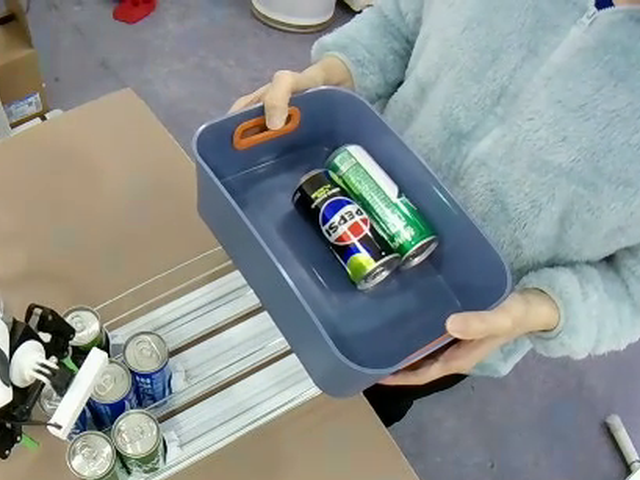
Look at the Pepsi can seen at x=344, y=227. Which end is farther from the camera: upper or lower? upper
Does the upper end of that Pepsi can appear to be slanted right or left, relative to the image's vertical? left
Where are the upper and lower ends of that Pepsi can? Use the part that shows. x=304, y=175 and x=381, y=281
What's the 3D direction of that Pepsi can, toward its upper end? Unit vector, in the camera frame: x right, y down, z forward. x=-0.53, y=-0.76, z=0.37
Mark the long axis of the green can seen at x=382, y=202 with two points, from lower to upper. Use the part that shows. x=427, y=257 and x=336, y=149
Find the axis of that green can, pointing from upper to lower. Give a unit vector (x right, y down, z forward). x=0.58, y=0.74, z=-0.34
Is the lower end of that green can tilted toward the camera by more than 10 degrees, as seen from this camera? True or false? true
